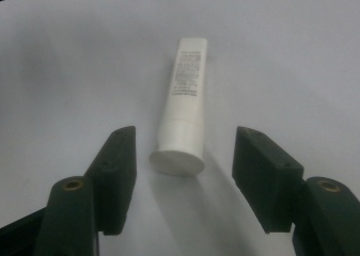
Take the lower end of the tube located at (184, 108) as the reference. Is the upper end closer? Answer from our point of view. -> no
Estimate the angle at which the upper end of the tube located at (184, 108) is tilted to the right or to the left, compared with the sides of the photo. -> right by 5°
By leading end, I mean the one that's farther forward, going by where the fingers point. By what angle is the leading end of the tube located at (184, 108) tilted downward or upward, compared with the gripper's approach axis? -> up by 38°
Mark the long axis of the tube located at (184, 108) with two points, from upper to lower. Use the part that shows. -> (191, 37) and (178, 175)
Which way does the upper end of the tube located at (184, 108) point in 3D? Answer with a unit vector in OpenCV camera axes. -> x=0.08, y=-0.82, z=0.57
